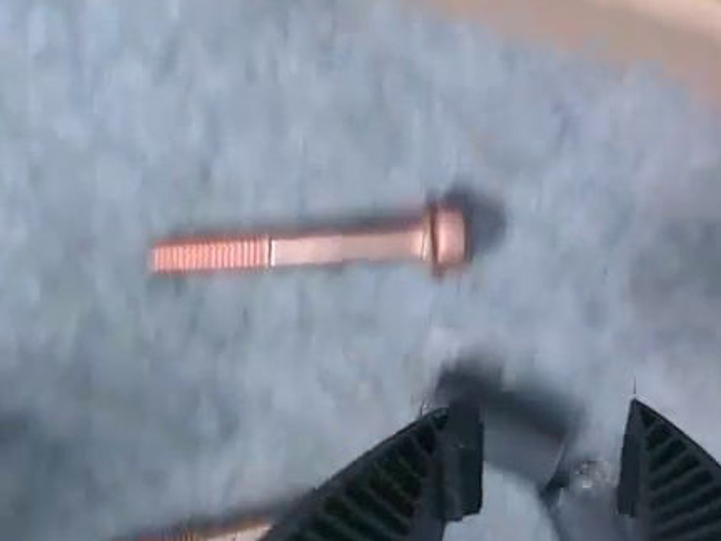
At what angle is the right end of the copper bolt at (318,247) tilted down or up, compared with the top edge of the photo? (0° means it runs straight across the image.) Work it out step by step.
Ends: right (468,236); left (149,260)
Result: up by 4°
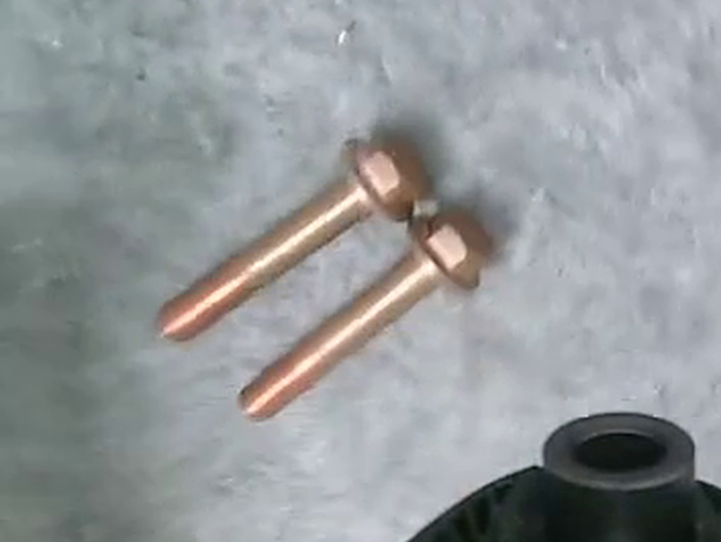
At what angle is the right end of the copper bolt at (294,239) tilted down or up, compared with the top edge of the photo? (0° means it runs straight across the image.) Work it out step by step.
Ends: right (416,151); left (161,334)
Result: up by 36°
